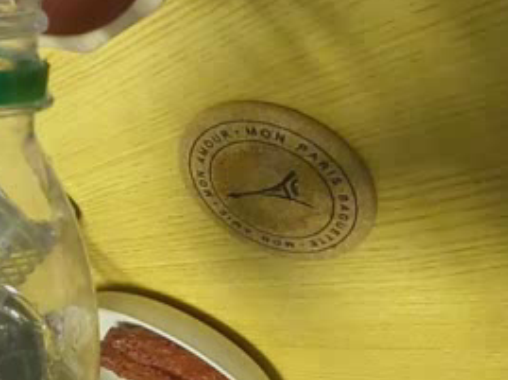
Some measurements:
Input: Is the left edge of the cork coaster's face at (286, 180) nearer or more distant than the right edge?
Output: more distant
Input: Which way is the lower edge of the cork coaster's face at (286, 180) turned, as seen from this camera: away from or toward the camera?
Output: away
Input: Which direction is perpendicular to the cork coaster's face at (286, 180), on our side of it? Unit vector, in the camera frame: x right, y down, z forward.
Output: x=-0.43, y=0.65, z=-0.63
